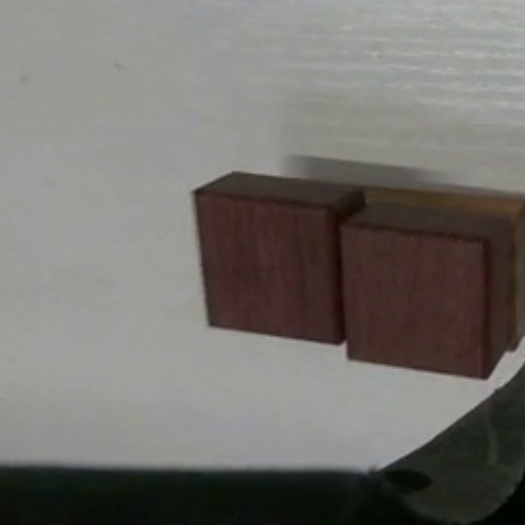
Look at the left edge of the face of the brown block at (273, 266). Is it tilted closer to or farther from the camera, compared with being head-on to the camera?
farther
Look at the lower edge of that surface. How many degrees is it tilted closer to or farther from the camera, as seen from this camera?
farther by 24°
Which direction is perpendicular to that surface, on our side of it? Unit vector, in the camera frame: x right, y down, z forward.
x=-0.52, y=0.35, z=-0.78
